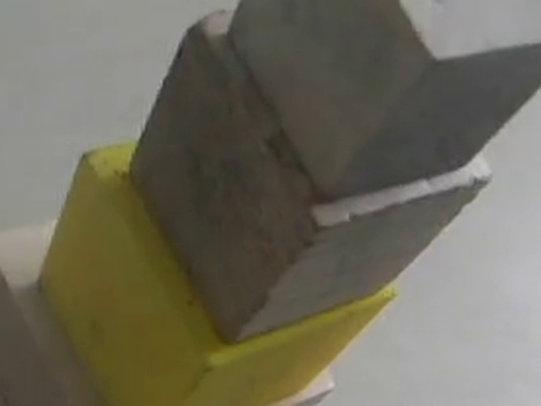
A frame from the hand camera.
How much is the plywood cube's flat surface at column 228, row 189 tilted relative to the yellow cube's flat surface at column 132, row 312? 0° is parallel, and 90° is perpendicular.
1°

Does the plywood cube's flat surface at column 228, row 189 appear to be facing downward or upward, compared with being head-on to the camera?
downward

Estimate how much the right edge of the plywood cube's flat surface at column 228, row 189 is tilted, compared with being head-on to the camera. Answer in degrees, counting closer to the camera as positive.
55

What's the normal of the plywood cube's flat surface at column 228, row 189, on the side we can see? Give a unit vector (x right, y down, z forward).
(-0.78, 0.21, -0.59)

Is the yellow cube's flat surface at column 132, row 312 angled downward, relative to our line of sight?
yep

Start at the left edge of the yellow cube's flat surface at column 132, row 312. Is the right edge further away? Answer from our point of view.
nope

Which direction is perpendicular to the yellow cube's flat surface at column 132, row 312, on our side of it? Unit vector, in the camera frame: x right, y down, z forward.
(-0.77, 0.22, -0.60)

